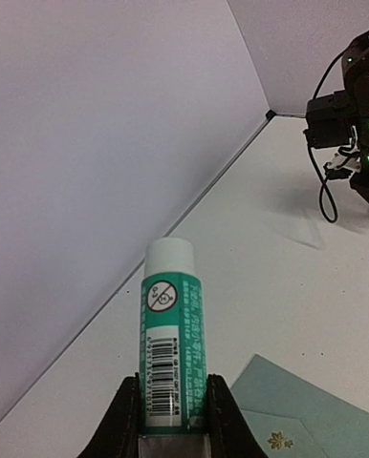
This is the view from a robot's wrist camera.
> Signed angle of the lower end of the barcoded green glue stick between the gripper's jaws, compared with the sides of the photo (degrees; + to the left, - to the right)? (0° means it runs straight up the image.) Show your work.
Ends: lower (174, 434); upper (170, 237)
Result: -1
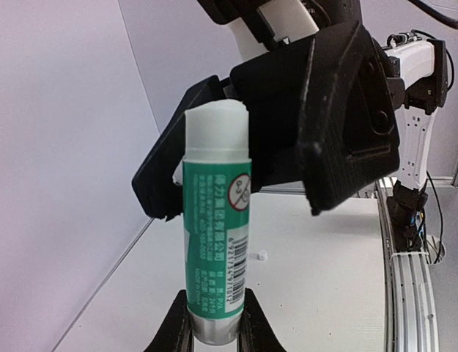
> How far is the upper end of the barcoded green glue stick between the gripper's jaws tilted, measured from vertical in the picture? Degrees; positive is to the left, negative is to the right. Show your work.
Ends: upper (218, 99); lower (214, 345)
Result: -1
